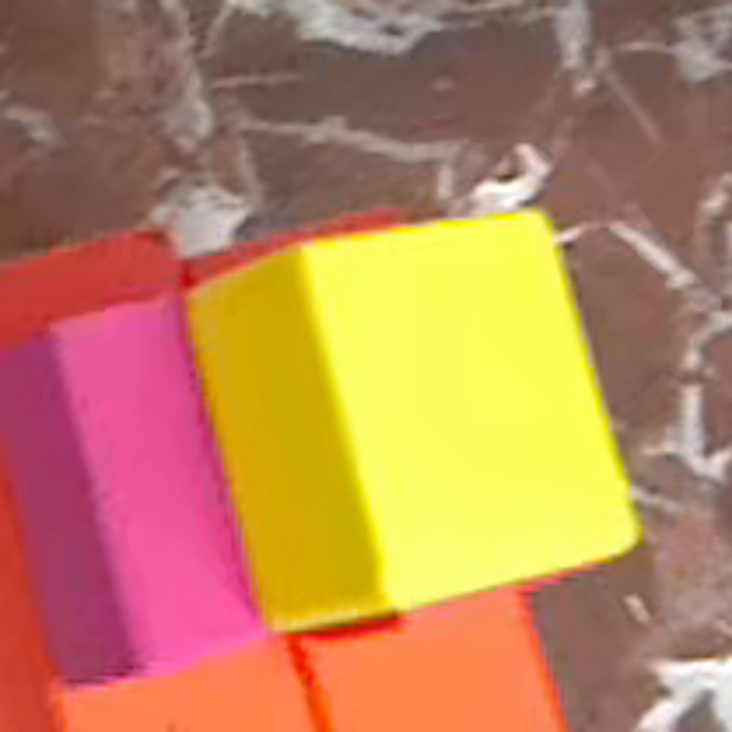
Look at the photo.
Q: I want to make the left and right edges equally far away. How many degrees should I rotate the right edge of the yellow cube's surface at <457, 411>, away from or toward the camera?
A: turn it toward the camera by 41°
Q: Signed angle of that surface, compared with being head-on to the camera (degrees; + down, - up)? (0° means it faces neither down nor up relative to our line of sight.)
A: -15
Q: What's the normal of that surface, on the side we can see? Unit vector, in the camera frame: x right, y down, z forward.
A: [0.61, -0.21, -0.76]
